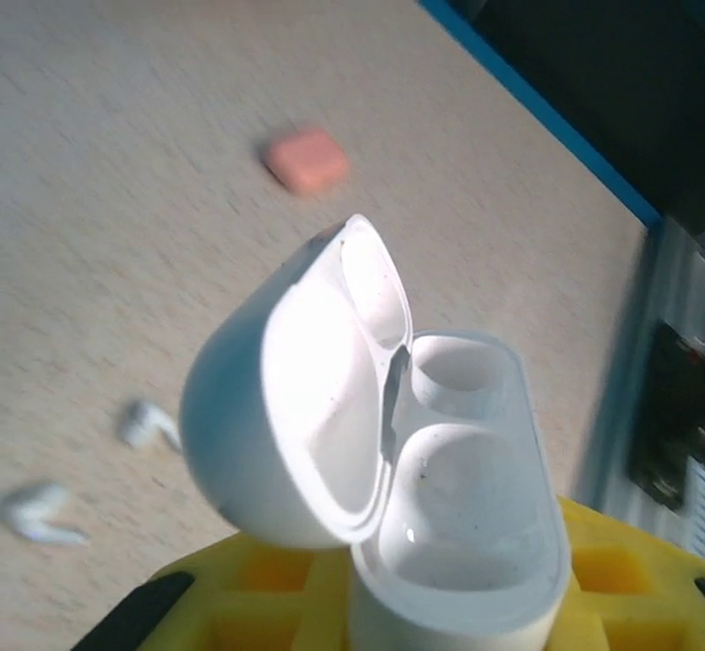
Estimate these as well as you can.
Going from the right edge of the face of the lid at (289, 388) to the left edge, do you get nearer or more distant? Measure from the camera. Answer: Nearer.
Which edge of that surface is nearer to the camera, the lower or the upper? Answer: Lower.
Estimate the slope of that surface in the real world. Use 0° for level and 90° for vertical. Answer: 39 deg.
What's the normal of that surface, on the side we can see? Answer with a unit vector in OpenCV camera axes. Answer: [0.88, -0.34, -0.34]
